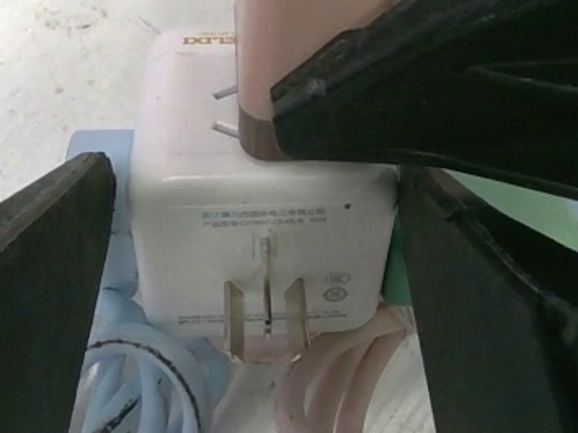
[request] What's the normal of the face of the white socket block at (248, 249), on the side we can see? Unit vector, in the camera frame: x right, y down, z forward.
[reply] x=0.05, y=0.67, z=-0.74
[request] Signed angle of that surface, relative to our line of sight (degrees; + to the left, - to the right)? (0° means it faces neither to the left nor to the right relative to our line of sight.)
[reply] 0
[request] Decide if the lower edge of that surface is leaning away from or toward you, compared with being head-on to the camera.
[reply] Away.
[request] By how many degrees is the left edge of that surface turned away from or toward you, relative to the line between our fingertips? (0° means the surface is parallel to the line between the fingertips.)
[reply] Toward by 3°.
